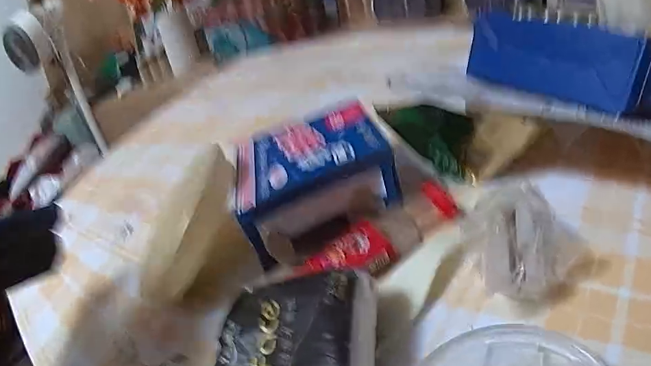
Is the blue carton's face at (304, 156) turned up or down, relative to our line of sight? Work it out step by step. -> Normal (right, down, forward): (-0.32, -0.83, -0.46)
Result: up
